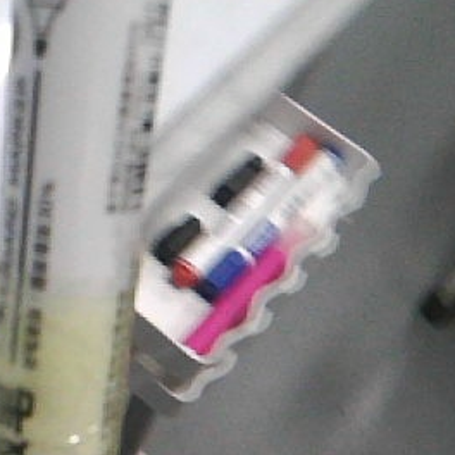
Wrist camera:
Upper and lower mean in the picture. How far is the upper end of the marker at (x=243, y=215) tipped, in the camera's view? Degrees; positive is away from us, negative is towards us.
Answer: 44
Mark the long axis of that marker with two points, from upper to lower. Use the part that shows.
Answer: (x=316, y=141) and (x=175, y=285)
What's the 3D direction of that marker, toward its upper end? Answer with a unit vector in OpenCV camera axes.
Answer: (0.52, -0.54, 0.67)
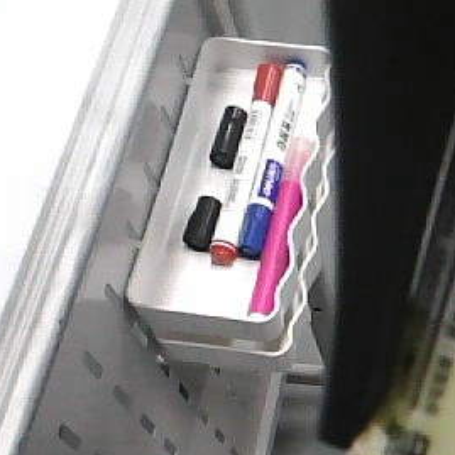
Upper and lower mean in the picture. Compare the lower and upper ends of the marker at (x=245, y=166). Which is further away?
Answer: The upper end.
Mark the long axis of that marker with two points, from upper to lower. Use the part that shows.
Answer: (x=273, y=64) and (x=218, y=264)
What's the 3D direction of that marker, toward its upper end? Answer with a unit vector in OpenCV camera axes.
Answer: (0.24, -0.81, 0.53)
